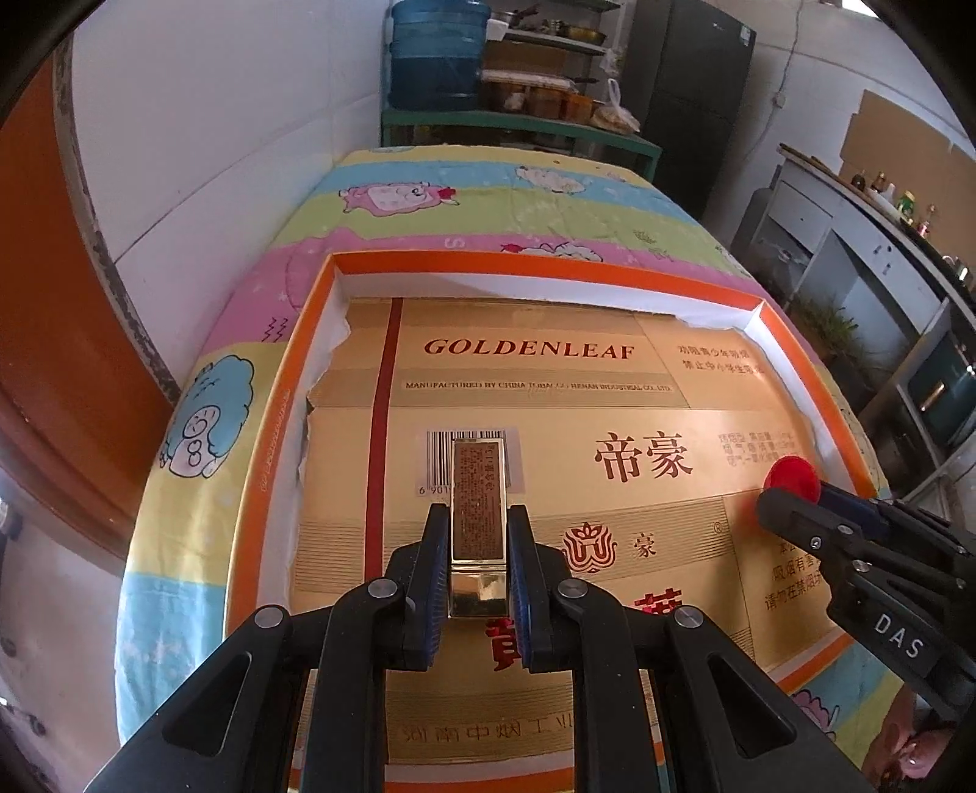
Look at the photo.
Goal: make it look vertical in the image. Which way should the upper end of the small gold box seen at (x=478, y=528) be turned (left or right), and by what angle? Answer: Turn it right by 1°.
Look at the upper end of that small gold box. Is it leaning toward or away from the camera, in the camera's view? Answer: Away.
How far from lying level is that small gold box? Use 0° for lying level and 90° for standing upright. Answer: 0°.
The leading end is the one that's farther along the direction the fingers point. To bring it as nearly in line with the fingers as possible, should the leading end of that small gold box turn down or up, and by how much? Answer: Turn it down by 37°.
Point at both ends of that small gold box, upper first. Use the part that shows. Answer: (x=476, y=438) and (x=480, y=617)
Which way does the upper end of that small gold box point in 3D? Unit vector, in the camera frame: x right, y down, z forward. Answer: [-0.03, -0.76, 0.65]
